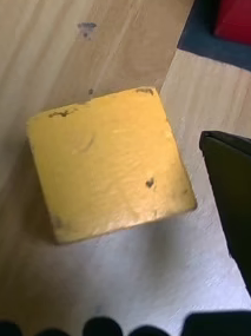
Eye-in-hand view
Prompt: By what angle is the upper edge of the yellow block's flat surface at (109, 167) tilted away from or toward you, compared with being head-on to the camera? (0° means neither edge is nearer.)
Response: 12 degrees away

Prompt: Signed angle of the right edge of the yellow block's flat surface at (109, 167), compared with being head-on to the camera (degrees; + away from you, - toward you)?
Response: 7

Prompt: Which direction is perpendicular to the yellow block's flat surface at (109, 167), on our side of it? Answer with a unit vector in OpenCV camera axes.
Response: (0.15, -0.20, -0.97)

